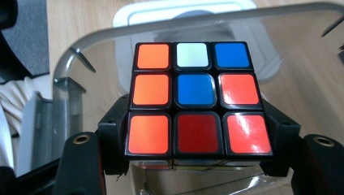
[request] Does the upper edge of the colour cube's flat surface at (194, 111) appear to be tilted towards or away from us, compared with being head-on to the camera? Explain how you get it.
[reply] Normal (right, down, forward): [-0.03, -0.43, -0.90]
Result: away from us
